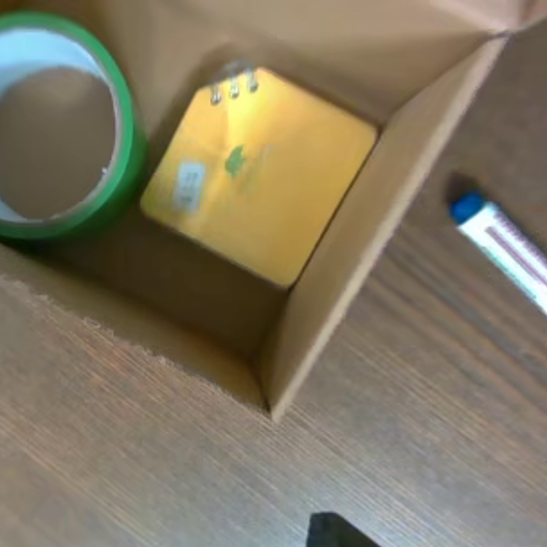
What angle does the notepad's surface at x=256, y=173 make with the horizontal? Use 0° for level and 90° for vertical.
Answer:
2 degrees
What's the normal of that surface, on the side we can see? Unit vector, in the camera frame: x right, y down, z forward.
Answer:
(0.12, 0.05, -0.99)
